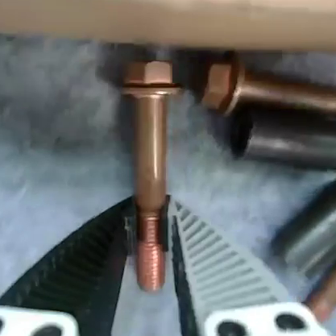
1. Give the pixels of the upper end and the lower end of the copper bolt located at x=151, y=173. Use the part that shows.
x=151, y=61 and x=150, y=290
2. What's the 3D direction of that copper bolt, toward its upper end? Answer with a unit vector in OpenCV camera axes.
(0.02, -0.95, -0.30)
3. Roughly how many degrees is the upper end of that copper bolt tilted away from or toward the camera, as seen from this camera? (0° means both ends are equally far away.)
20 degrees toward.
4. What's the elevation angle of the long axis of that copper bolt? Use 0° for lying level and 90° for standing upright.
5 degrees.
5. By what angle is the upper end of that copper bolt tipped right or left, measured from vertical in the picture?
0 degrees.
